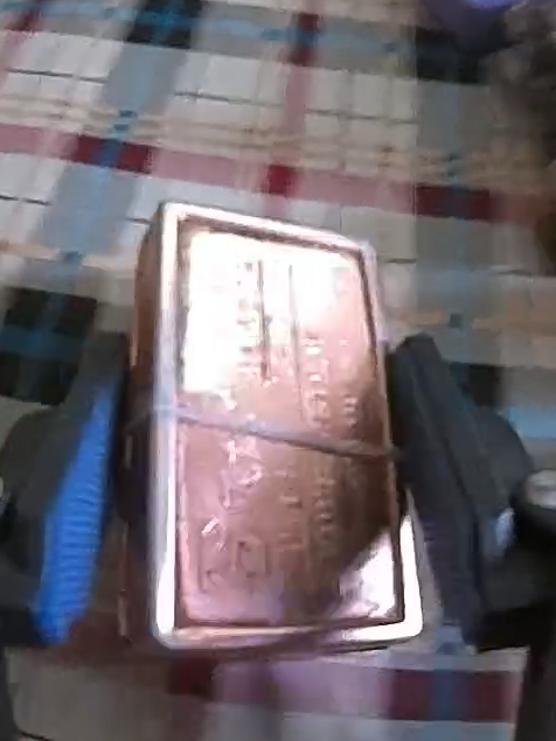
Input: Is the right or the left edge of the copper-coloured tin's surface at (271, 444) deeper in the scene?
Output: Right.
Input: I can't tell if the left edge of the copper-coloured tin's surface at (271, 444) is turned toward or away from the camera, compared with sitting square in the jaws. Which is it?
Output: Toward.
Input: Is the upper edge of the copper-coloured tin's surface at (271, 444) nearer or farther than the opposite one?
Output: Farther.
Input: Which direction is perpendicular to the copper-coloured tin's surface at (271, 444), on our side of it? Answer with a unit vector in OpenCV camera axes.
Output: (0.37, -0.37, -0.85)
